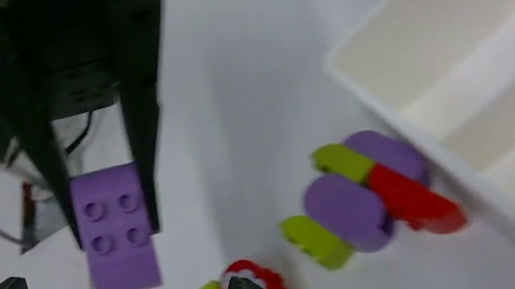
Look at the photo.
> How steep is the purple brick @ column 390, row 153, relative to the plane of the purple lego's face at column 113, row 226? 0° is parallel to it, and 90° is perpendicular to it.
36 degrees.
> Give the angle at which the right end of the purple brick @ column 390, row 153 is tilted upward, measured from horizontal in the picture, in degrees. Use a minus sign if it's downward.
-27
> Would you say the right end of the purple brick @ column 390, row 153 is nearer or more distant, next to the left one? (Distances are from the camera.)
Nearer.
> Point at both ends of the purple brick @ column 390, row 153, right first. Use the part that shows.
column 433, row 175 and column 349, row 132
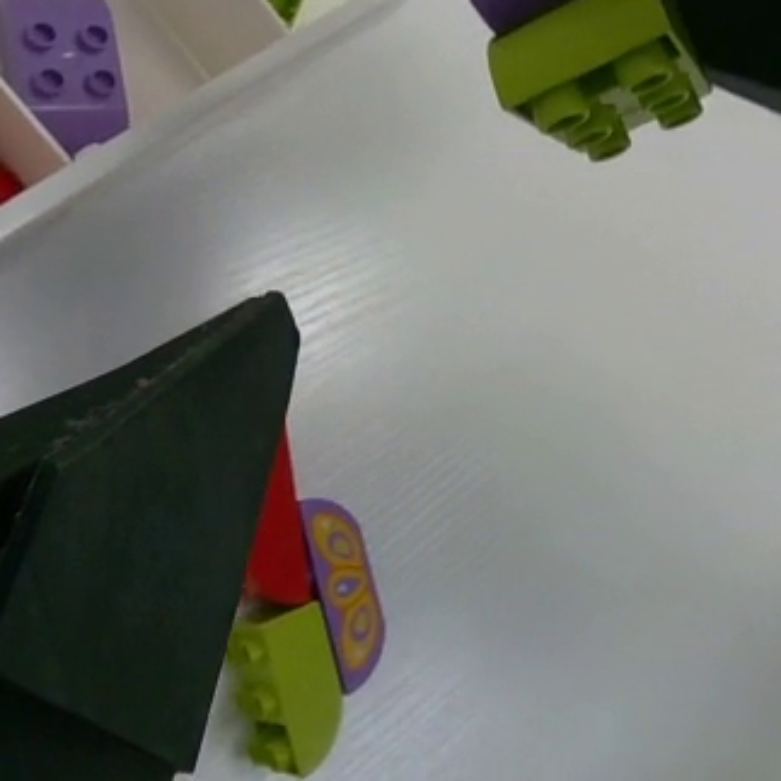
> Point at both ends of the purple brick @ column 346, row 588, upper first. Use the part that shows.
column 322, row 495 and column 371, row 685
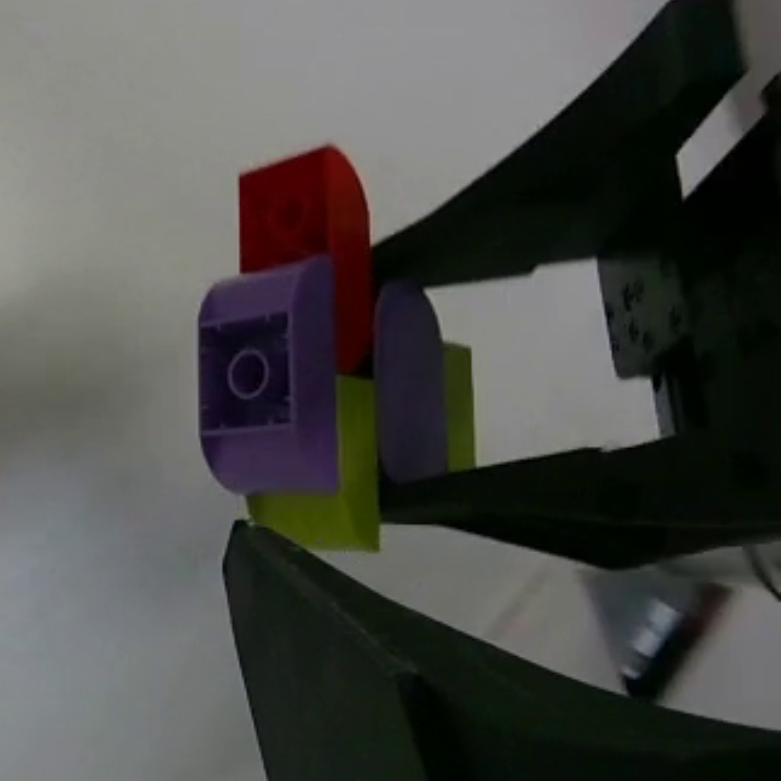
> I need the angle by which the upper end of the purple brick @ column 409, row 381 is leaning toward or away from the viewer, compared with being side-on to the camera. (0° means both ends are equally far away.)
7 degrees away.
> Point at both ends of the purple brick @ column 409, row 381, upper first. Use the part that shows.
column 403, row 283 and column 415, row 480
